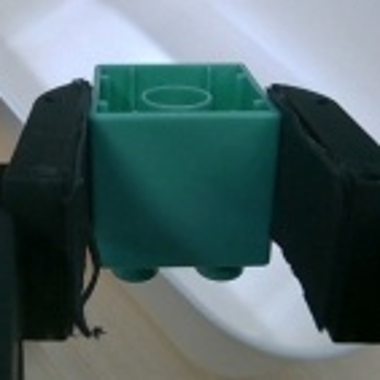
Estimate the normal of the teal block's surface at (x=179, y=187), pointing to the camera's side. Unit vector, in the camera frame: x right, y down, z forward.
x=0.10, y=0.41, z=-0.91
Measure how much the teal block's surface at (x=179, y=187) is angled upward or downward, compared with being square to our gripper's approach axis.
Upward by 3°
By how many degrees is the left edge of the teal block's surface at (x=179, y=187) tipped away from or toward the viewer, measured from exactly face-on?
Toward the viewer by 5°
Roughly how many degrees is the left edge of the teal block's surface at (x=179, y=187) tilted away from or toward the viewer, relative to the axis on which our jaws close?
0°
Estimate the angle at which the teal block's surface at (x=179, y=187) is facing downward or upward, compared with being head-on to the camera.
Downward by 24°
